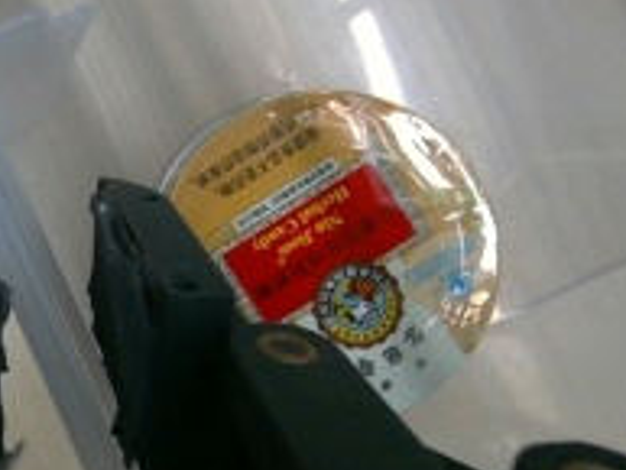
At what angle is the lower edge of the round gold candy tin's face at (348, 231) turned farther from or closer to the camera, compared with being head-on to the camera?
2 degrees farther
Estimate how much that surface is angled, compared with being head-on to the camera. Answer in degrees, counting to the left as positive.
-24
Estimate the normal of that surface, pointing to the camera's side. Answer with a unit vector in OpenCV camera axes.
(0.37, 0.04, -0.93)
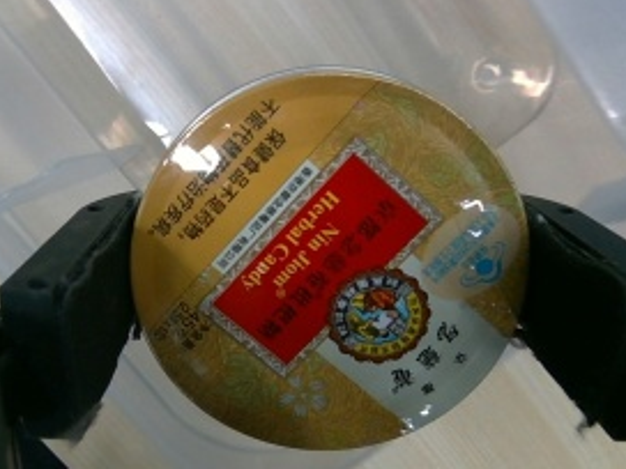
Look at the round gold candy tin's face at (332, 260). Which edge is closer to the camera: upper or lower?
upper
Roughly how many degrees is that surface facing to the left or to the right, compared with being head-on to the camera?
6 degrees right
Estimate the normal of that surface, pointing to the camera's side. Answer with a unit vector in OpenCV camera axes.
(0.06, 0.22, -0.97)
